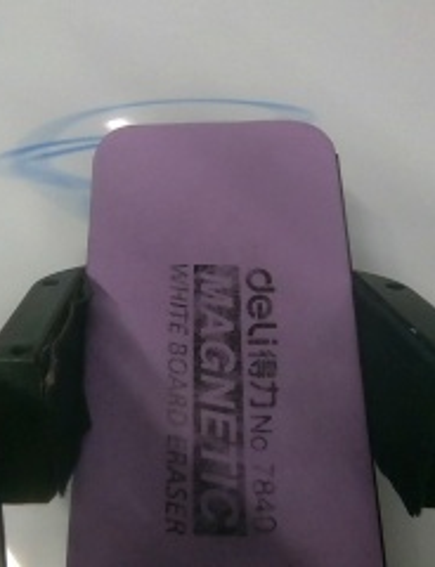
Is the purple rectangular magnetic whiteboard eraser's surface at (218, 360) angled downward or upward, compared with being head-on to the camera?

up

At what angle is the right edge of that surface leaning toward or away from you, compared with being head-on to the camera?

2° away

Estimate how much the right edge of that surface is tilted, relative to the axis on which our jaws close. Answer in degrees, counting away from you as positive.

-4

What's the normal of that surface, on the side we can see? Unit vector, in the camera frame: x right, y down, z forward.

[0.03, -0.29, -0.96]

